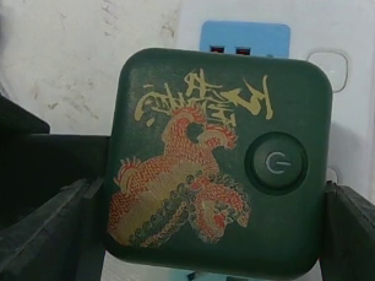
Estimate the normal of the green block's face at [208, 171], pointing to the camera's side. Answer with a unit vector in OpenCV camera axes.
x=-0.14, y=-0.14, z=-0.98
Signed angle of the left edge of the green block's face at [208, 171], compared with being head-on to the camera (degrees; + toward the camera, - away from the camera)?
-6
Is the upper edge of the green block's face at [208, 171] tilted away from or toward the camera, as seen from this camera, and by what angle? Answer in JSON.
{"direction": "away", "degrees": 5}
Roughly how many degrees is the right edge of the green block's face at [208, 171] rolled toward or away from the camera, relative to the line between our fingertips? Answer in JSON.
{"direction": "toward", "degrees": 5}
